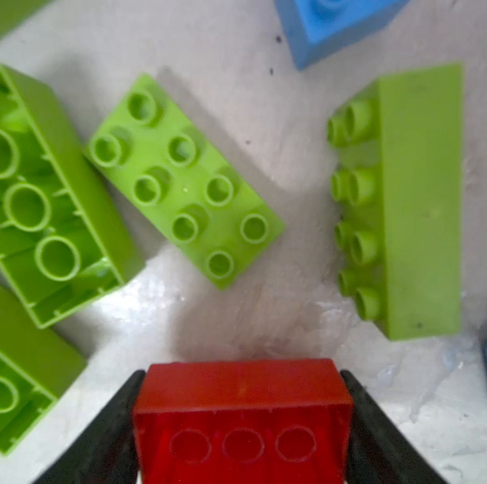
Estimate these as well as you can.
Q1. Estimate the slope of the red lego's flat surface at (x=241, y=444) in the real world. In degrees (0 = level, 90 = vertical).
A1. 9°

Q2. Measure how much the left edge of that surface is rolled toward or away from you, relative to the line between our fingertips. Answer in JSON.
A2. {"direction": "toward", "degrees": 2}

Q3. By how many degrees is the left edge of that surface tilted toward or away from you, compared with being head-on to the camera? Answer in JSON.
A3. {"direction": "toward", "degrees": 3}

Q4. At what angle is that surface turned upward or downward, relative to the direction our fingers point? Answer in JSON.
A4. {"direction": "up", "degrees": 23}

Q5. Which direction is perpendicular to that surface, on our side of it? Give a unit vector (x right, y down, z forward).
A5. [0.06, 0.07, -1.00]

